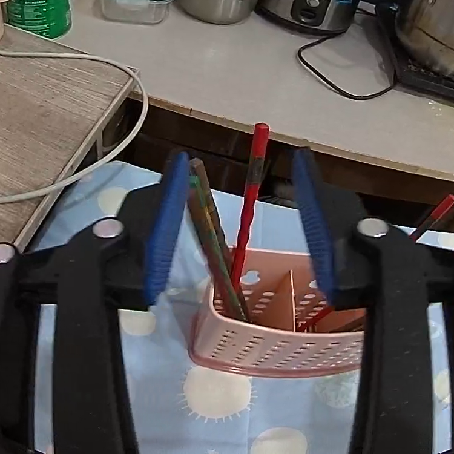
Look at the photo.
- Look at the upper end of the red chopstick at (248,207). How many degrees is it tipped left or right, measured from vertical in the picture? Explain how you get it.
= Ends: upper (263,123); lower (232,290)
Result: Right by 11 degrees
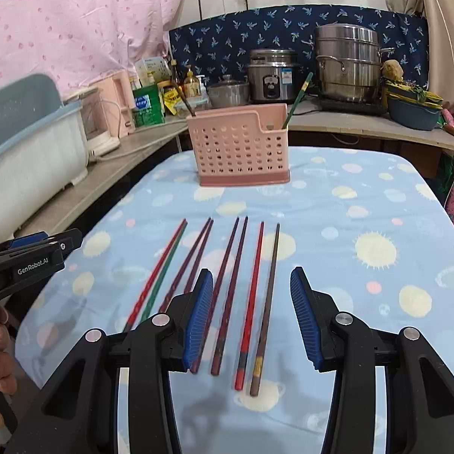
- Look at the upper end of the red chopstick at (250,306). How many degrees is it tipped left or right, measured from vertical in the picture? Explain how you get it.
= Ends: upper (262,221); lower (238,390)
Result: Right by 8 degrees
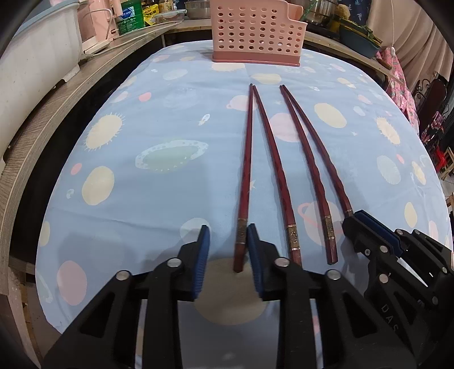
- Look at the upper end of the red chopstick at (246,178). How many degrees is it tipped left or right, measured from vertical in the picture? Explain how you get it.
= Ends: upper (251,83); lower (236,272)
Result: Right by 4 degrees
